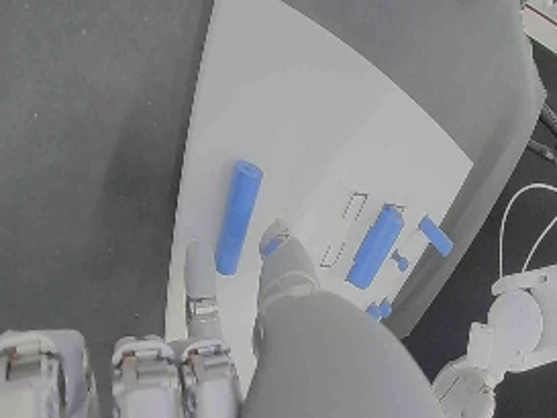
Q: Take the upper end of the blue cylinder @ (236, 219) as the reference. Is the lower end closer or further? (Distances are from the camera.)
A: further
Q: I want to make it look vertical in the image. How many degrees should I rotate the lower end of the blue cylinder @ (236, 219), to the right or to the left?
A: turn it 14 degrees to the right
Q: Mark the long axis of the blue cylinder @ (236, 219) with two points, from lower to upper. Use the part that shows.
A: (223, 274) and (250, 163)
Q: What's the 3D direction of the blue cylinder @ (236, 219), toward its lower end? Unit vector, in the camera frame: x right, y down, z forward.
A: (-0.34, 0.83, 0.44)
